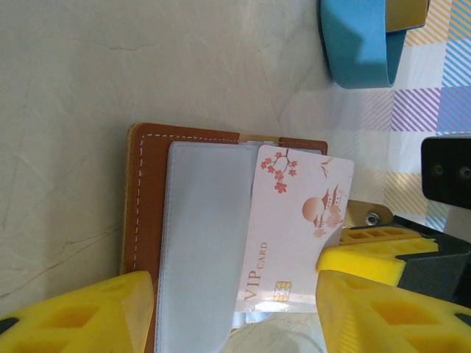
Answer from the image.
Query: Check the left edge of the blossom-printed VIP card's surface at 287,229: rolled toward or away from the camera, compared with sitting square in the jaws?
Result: toward
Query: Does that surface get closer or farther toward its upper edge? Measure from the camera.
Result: closer
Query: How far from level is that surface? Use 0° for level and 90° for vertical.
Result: 38 degrees
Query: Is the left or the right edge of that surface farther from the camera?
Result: right
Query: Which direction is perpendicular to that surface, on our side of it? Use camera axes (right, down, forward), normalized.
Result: (0.29, 0.17, -0.94)
